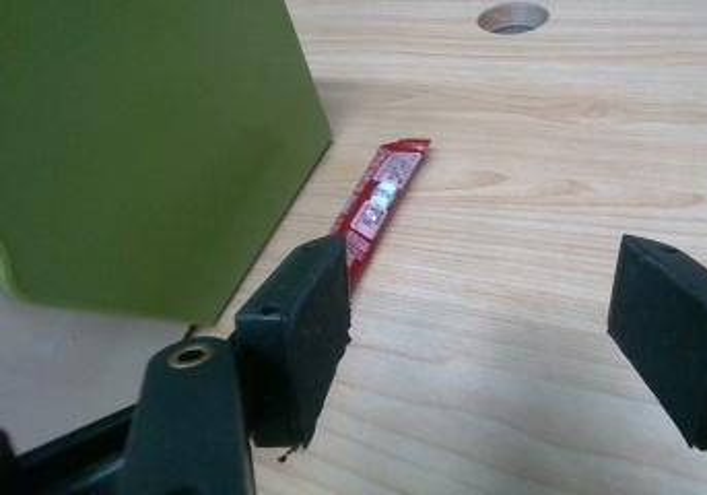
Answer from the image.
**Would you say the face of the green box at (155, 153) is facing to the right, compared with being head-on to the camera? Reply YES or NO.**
YES

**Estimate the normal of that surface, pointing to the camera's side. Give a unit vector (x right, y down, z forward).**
[0.89, 0.14, -0.42]

